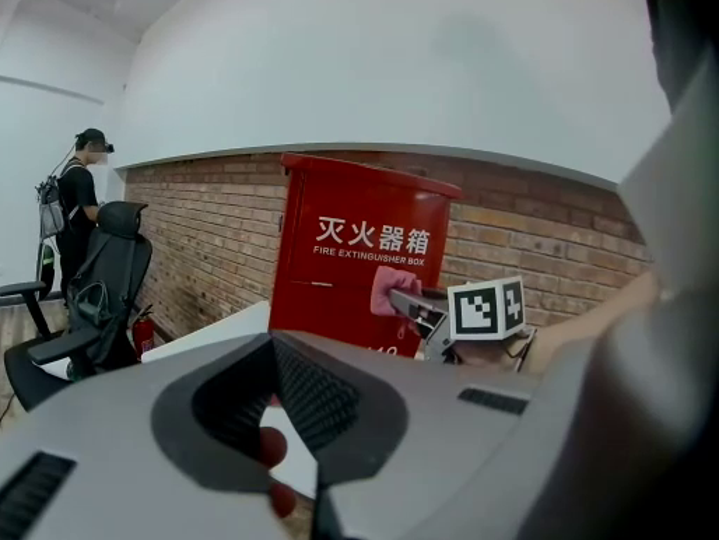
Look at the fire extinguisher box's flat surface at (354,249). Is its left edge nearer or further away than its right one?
nearer

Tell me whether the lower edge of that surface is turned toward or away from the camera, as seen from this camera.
away

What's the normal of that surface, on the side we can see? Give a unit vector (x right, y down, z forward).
x=0.35, y=0.27, z=-0.90

